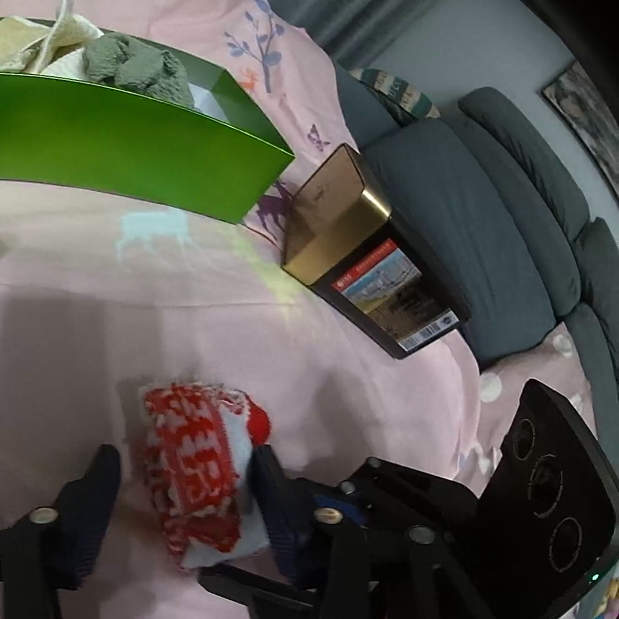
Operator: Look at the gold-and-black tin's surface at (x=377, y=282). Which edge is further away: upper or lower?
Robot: lower
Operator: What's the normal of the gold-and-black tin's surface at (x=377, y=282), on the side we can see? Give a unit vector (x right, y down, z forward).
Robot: [-0.05, 0.67, -0.74]
